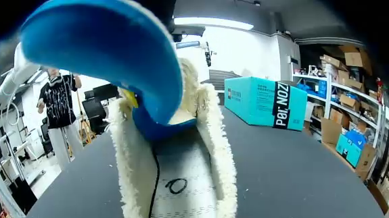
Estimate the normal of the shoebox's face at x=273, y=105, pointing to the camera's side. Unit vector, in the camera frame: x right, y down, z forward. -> x=0.02, y=0.19, z=-0.98
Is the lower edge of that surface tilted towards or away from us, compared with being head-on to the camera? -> away
